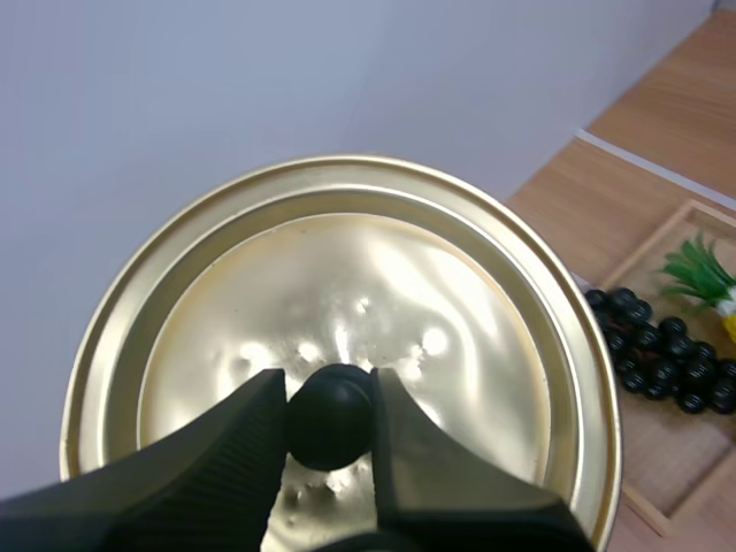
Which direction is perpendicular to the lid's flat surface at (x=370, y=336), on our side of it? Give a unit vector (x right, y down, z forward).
(-0.08, -0.15, -0.98)
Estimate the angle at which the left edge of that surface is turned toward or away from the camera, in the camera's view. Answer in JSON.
{"direction": "away", "degrees": 4}
